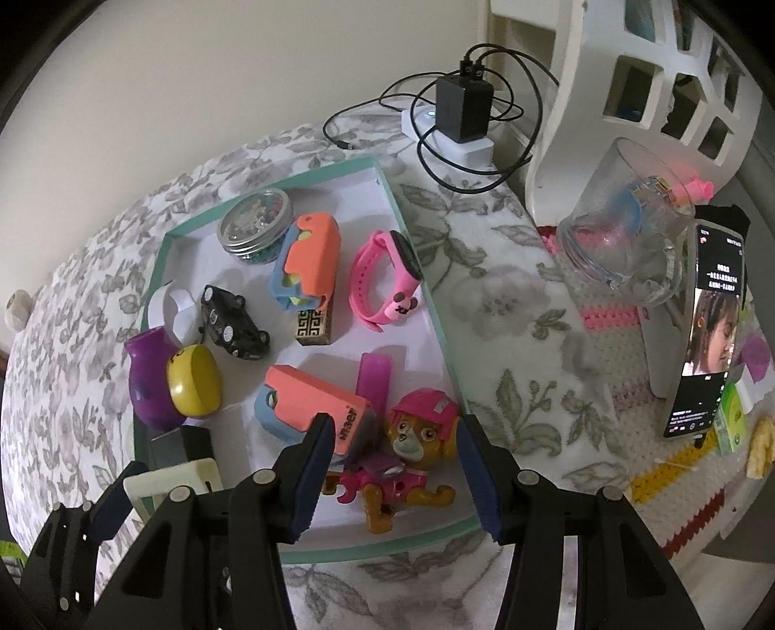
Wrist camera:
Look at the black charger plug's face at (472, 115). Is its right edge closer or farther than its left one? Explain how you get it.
Normal (right, down, forward): [0.45, 0.79, -0.41]
Result: farther
